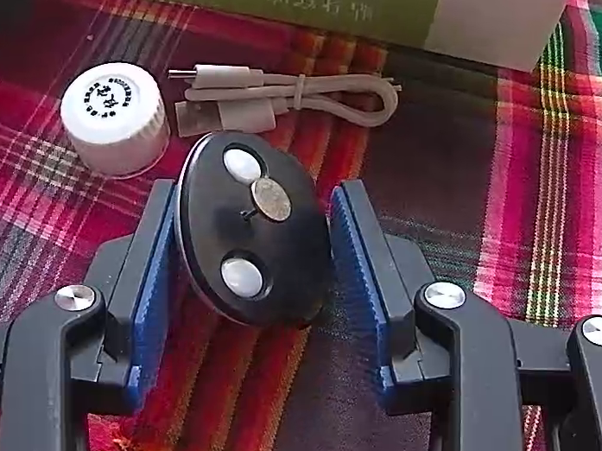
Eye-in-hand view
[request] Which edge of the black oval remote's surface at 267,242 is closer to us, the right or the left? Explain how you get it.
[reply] Normal (right, down, forward): [0.52, -0.32, -0.79]
Result: Left.
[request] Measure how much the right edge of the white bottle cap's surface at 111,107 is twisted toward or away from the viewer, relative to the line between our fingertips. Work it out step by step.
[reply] Normal (right, down, forward): [0.05, -0.37, -0.93]
Line between the fingertips: [1.00, -0.01, 0.09]
Result: Toward by 2 deg.
